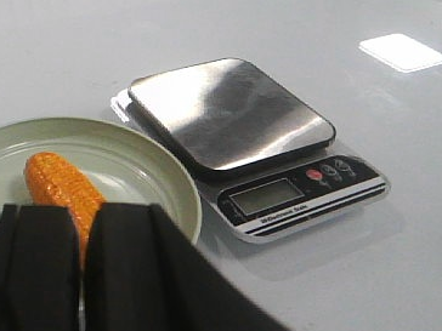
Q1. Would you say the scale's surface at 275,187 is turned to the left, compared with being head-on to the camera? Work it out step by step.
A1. Normal (right, down, forward): x=0.23, y=-0.70, z=-0.68
Result: No.

